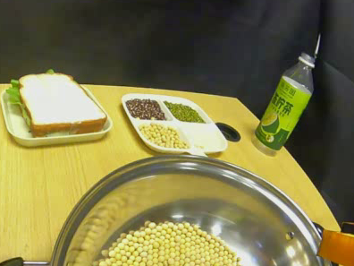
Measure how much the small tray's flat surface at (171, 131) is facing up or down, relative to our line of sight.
54° up
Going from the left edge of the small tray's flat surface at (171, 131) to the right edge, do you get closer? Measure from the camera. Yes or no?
no
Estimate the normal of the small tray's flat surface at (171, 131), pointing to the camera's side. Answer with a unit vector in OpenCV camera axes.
(0.31, -0.77, -0.55)
